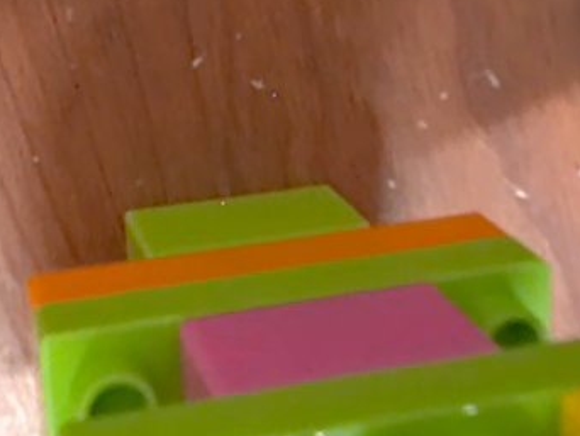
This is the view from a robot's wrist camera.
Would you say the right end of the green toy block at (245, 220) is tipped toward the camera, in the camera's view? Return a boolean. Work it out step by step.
Ends: right (366, 202); left (126, 238)
Axis, left to right (right, down, forward): x=0.93, y=-0.13, z=0.35
Result: false

